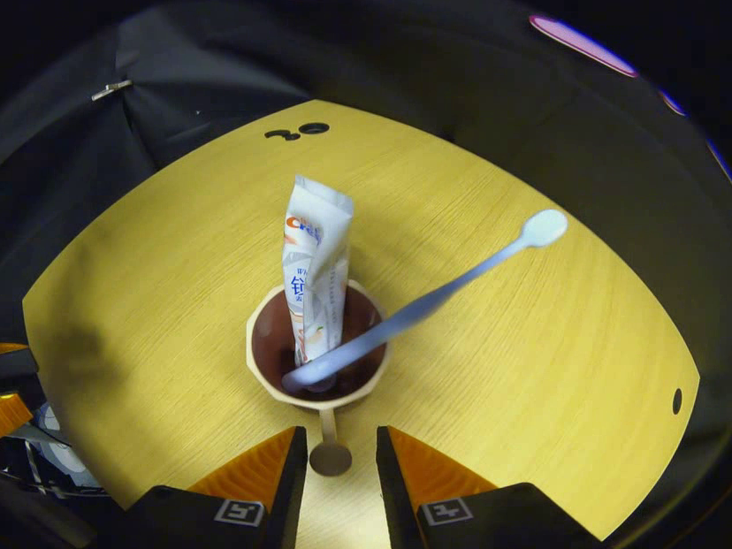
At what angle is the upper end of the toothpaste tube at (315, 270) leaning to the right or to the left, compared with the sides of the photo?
to the left by 2 degrees
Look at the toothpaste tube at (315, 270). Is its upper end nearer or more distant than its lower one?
nearer
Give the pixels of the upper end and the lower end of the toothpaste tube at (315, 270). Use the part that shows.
(313, 175) and (318, 365)
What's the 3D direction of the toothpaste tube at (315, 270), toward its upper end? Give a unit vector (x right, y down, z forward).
(0.07, -0.87, -0.49)
